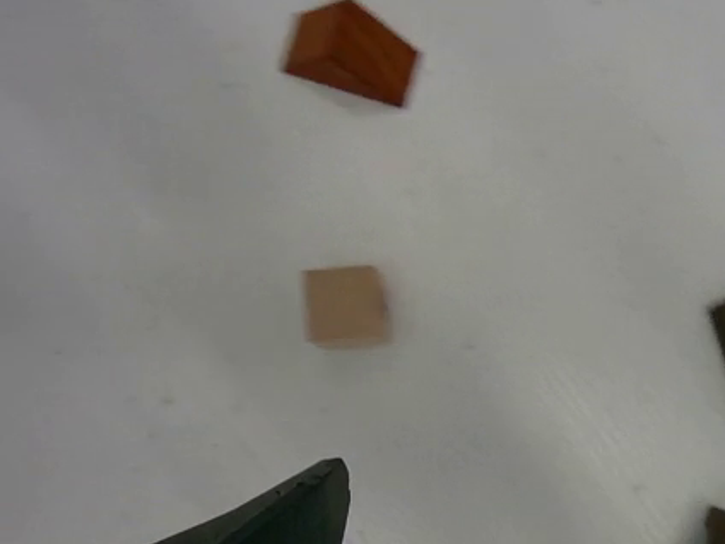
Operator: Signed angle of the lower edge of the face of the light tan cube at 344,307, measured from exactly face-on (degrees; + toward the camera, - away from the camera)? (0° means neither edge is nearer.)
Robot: 16
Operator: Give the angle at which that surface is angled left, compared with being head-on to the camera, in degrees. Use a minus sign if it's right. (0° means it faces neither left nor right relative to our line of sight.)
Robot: 14
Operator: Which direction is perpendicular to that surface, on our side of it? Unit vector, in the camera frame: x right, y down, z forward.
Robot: [-0.21, -0.31, -0.93]
